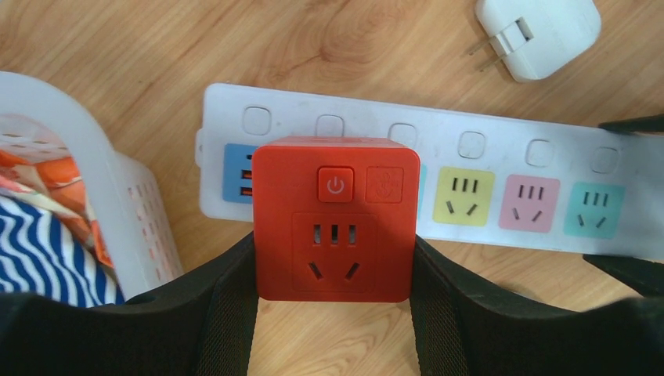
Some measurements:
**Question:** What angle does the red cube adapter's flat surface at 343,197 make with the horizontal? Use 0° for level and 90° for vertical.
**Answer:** 2°

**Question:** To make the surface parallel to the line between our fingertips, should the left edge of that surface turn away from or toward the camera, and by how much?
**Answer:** turn it 1° away from the camera

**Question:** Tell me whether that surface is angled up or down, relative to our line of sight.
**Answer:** down

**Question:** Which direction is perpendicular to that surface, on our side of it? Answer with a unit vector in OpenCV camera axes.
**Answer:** (-0.01, 0.19, -0.98)

